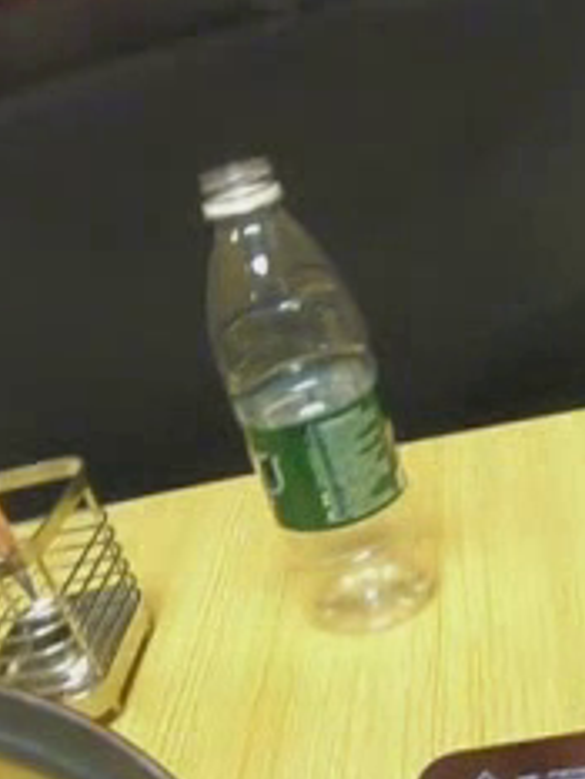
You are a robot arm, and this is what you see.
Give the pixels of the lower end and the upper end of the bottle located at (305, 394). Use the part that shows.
(374, 628) and (239, 160)
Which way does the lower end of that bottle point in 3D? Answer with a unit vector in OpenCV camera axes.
(0.25, 0.95, 0.17)
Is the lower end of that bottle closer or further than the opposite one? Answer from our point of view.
further
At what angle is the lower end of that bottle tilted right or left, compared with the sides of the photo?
right by 16 deg
